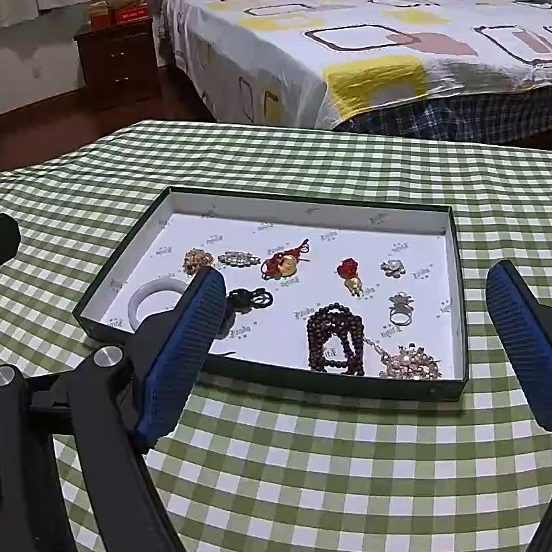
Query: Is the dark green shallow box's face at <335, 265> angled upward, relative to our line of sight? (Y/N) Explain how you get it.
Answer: Normal (right, down, forward): x=-0.12, y=-0.70, z=-0.71
Result: Y
